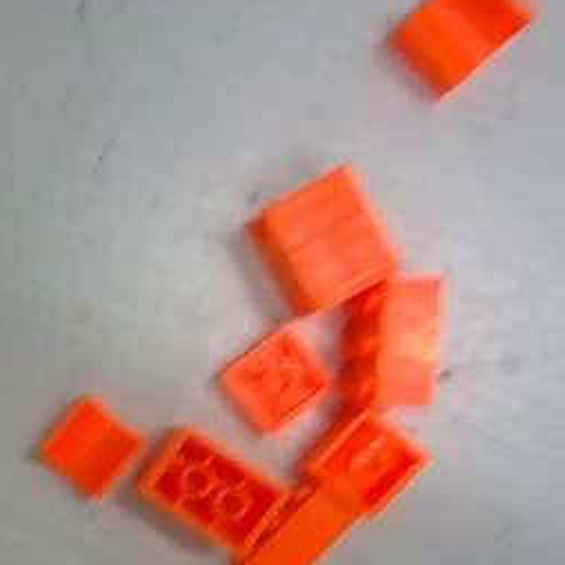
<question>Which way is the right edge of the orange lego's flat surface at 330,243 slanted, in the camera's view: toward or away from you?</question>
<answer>away</answer>
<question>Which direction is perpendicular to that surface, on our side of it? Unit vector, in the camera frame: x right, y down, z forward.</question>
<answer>x=0.25, y=-0.14, z=-0.96</answer>
